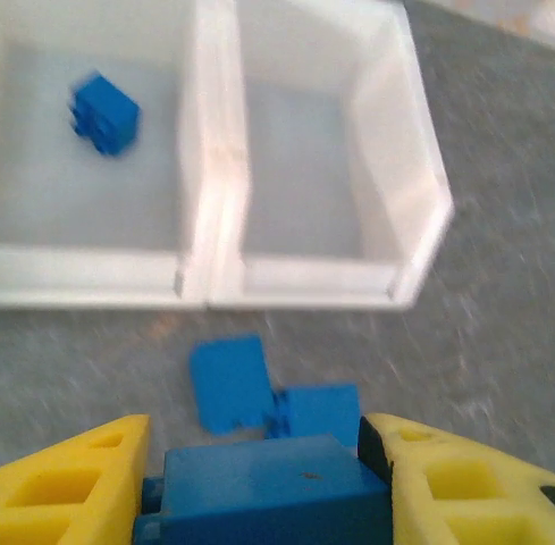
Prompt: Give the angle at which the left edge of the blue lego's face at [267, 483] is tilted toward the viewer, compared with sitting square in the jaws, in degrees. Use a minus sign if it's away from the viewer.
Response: -1

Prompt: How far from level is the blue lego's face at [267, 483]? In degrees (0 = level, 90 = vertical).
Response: 69°

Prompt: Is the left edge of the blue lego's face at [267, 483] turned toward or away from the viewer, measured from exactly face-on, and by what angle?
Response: away by 4°

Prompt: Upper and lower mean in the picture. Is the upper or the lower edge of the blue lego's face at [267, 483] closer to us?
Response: lower

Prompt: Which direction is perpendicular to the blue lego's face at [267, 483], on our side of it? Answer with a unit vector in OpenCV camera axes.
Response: (-0.04, -1.00, -0.06)

